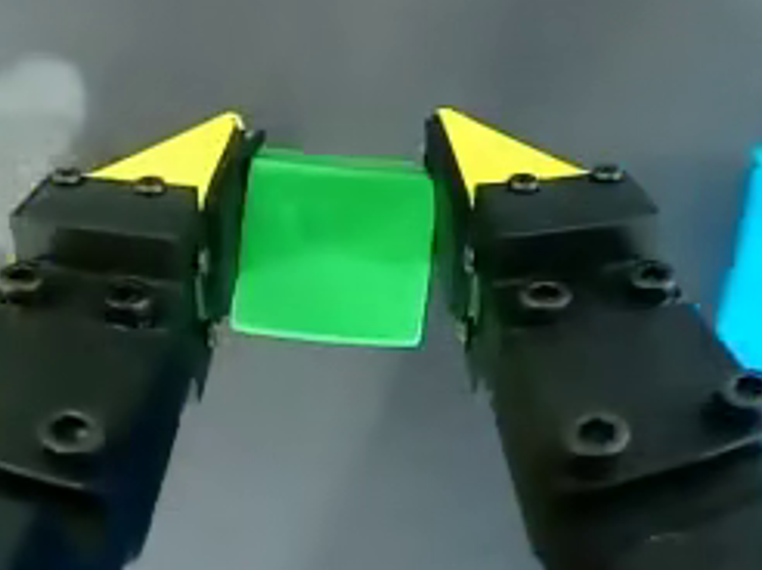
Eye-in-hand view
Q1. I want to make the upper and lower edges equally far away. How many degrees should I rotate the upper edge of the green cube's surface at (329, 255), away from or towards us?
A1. Turn it 19° away from us

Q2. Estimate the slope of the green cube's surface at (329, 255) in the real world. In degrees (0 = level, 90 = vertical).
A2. 9°

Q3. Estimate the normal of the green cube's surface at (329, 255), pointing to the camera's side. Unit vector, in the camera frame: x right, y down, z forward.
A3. [0.01, 0.37, -0.93]

